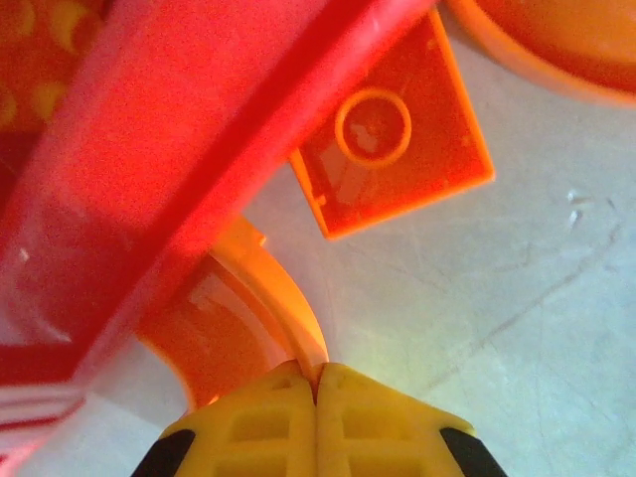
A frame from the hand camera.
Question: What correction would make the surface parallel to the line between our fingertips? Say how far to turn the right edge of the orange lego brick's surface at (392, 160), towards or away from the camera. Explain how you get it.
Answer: Normal (right, down, forward): [-0.26, 0.23, -0.94]
Line between the fingertips: [1.00, -0.01, 0.01]
Result: turn it 16 deg away from the camera

